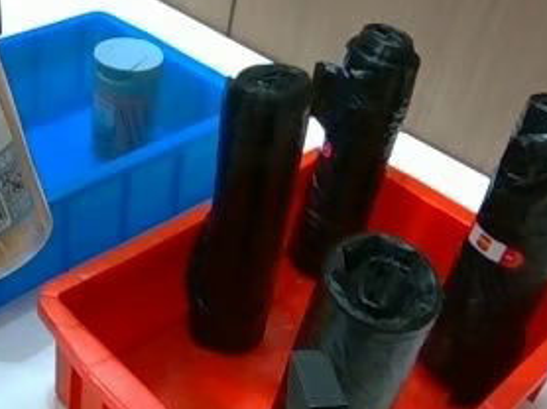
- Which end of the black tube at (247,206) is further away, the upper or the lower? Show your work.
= Ends: upper (276,64); lower (218,350)
Axis, lower to upper (right, down, forward): x=0.18, y=-0.79, z=-0.58
Result: The lower end.
